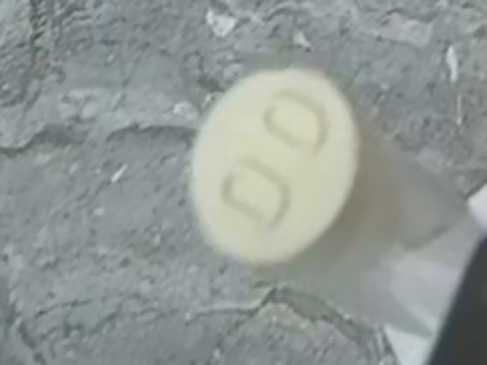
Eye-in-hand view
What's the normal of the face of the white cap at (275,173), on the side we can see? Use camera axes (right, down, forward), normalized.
(-0.30, -0.17, -0.94)

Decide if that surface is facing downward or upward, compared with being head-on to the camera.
up

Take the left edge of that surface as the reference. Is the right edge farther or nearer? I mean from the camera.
nearer

